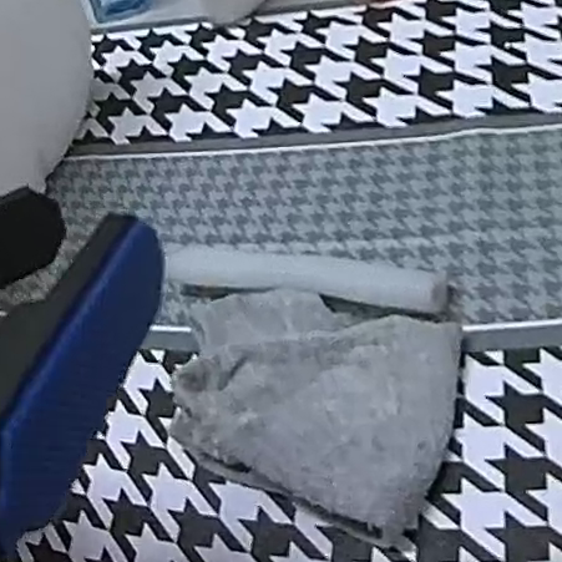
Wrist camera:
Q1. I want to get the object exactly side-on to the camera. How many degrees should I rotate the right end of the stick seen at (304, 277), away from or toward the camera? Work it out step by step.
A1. Ends: right (449, 292); left (160, 256)
Axis, left to right (right, down, forward): (0.87, 0.11, -0.48)
Result: Turn it 28 deg away from the camera

